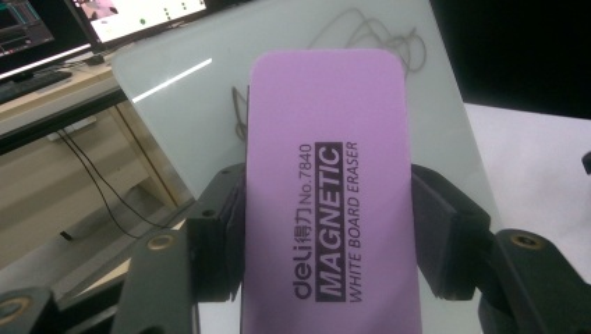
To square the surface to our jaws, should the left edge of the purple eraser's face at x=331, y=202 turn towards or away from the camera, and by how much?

0 degrees

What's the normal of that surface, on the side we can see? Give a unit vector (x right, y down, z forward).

x=-0.01, y=-0.14, z=-0.99

